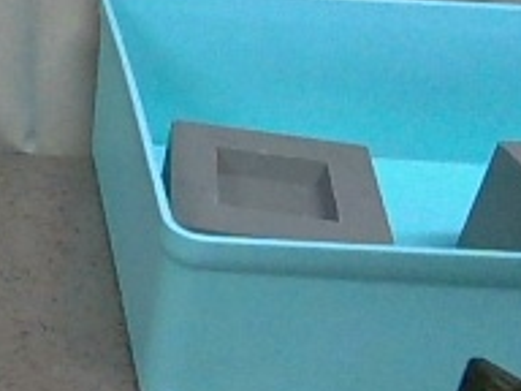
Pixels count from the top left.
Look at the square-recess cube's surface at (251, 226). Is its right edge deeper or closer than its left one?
deeper
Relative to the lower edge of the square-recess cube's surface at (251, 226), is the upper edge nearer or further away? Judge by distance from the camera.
further away
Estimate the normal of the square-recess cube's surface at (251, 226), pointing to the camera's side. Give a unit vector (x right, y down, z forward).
[0.21, -0.83, -0.52]
